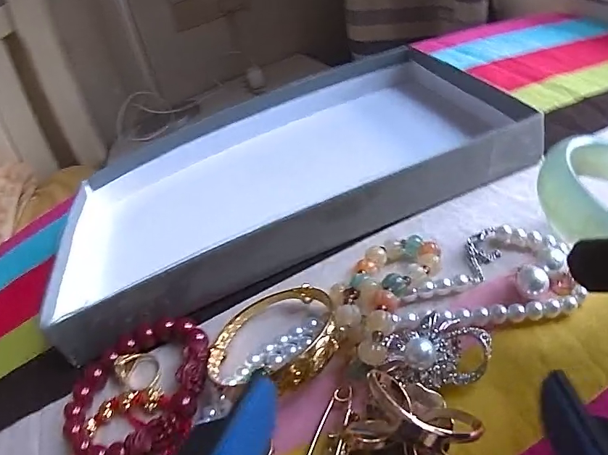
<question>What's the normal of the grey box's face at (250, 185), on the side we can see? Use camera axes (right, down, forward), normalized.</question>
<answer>[-0.29, -0.75, -0.60]</answer>
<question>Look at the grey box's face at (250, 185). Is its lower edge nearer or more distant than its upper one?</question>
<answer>Nearer.</answer>
